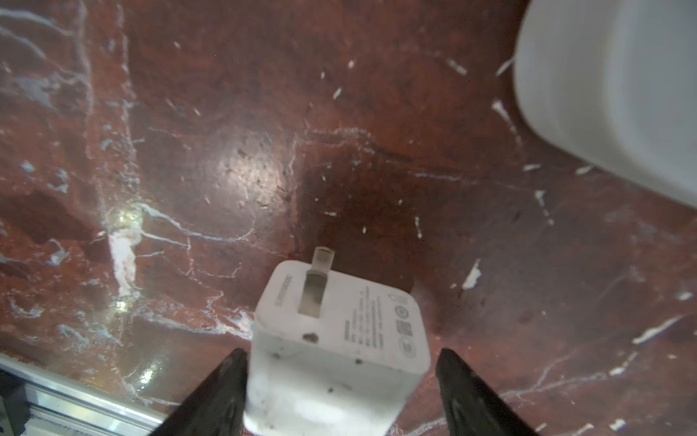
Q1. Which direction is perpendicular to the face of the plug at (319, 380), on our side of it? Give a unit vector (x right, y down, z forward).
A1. x=-0.02, y=0.36, z=-0.93

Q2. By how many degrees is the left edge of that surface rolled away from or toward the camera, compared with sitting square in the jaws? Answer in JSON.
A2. {"direction": "away", "degrees": 4}

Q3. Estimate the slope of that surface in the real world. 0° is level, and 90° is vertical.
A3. 6°.

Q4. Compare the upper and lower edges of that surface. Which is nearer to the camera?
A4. Upper.

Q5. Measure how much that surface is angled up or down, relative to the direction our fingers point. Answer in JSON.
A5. {"direction": "up", "degrees": 5}

